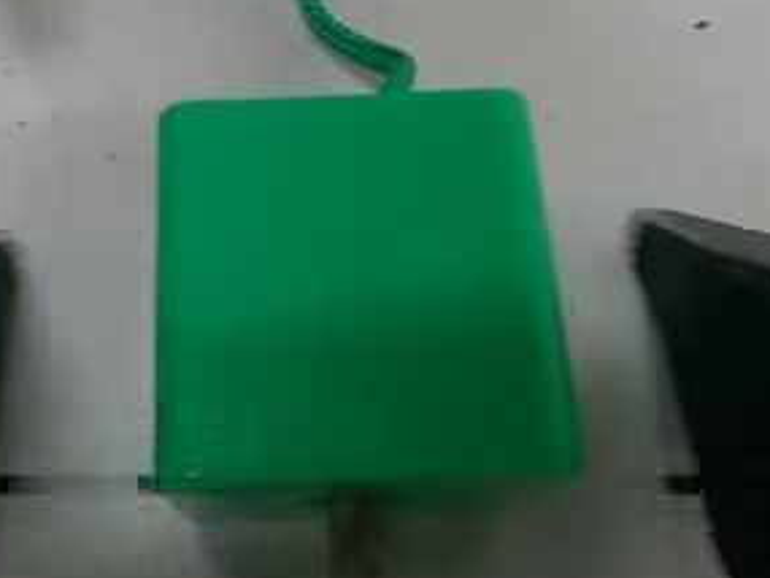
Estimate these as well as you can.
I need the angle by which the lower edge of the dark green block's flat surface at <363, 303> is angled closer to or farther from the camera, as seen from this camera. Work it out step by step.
Normal (right, down, forward): (0.07, -0.32, -0.94)
Result: 18° closer to the camera
